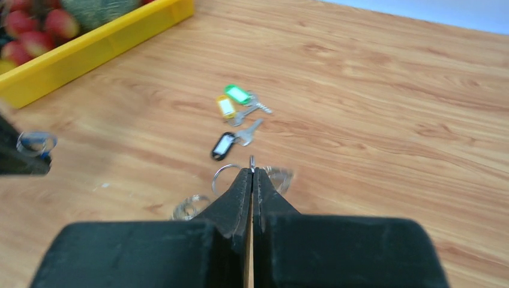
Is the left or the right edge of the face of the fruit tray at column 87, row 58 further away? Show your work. Normal (right, down, forward): (0.69, 0.70, -0.19)
Result: right
